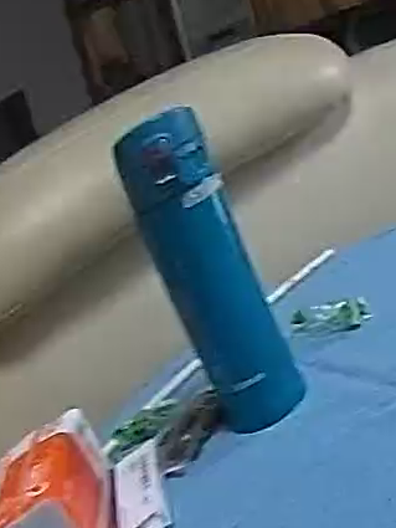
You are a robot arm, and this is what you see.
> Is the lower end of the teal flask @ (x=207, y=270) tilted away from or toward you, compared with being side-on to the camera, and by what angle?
Away by 15°
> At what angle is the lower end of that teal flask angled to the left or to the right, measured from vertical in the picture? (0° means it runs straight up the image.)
Right by 24°
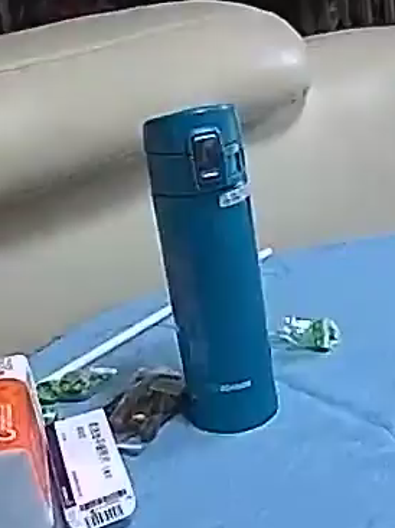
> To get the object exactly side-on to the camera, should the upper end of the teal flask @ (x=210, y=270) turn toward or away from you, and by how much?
Turn it away from me by 24°
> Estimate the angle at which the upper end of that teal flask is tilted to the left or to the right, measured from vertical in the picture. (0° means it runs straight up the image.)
Left by 8°
